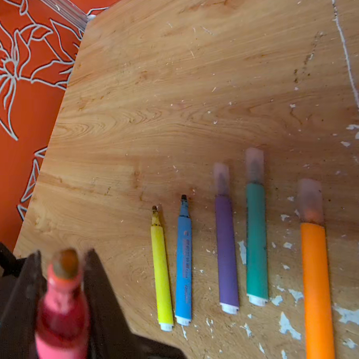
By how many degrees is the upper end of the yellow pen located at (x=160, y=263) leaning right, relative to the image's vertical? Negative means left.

-6

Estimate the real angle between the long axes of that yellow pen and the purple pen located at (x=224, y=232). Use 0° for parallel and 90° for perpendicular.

11°

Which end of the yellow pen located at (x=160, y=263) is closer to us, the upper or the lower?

Lower

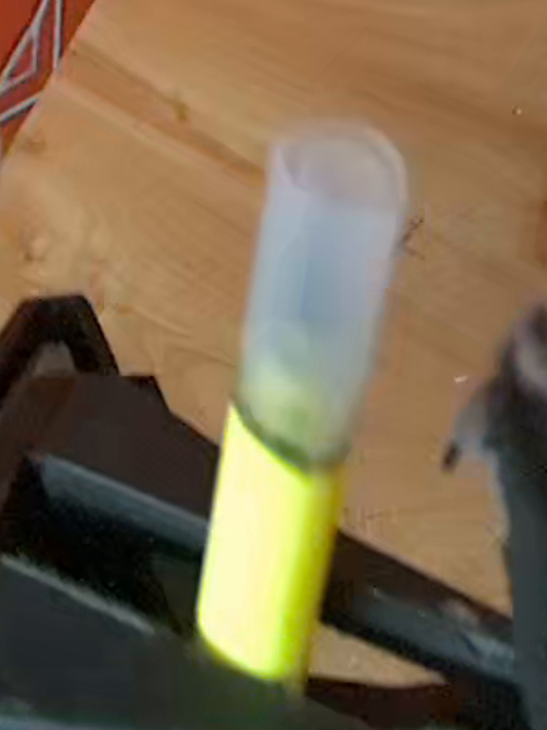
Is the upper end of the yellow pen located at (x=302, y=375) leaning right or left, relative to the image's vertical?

Right

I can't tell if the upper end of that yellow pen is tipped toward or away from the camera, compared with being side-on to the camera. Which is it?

Toward

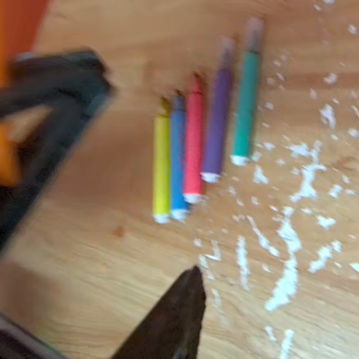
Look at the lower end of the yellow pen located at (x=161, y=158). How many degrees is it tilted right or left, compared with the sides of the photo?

1° left

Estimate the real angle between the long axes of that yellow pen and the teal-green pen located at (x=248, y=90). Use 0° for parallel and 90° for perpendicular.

15°

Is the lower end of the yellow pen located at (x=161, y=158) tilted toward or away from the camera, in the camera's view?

Toward

